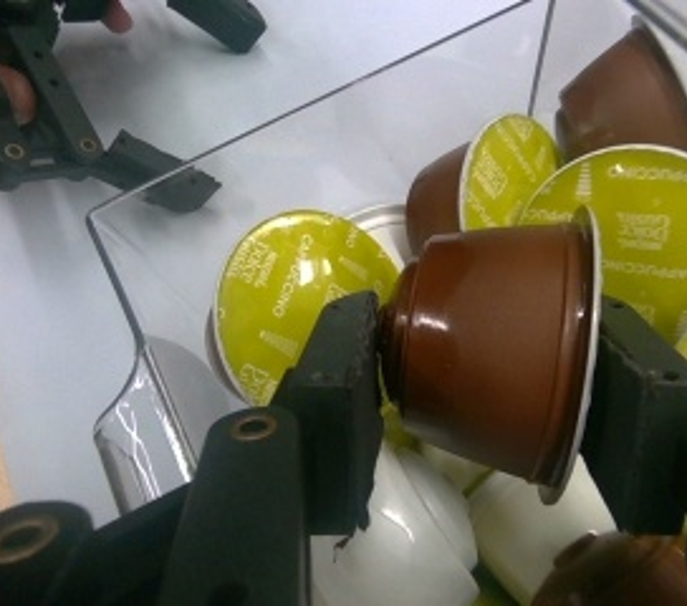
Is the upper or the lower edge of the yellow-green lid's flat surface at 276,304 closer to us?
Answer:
Lower
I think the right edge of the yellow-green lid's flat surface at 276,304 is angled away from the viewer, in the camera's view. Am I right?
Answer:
Yes
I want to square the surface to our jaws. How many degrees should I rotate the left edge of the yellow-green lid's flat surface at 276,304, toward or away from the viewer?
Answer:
Turn it 34 degrees away from the viewer
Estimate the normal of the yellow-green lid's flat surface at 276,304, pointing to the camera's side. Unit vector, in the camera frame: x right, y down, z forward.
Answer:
(0.44, -0.22, -0.87)
